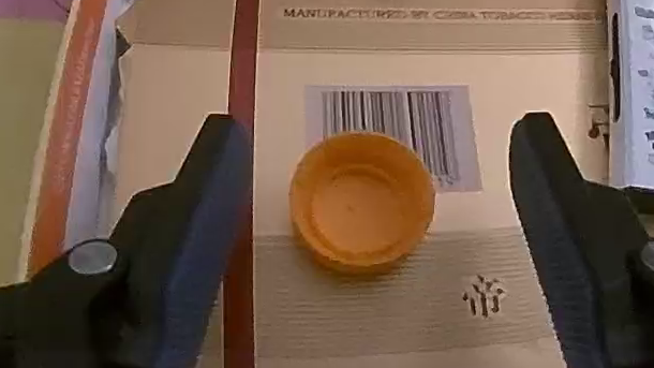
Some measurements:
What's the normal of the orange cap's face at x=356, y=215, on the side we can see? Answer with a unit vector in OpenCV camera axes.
x=0.03, y=-0.25, z=-0.97
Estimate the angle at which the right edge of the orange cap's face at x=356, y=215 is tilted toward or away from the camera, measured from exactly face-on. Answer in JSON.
{"direction": "away", "degrees": 4}
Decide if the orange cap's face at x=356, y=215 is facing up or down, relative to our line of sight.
Up
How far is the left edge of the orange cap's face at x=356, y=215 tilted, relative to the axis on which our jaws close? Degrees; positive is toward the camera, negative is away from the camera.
5
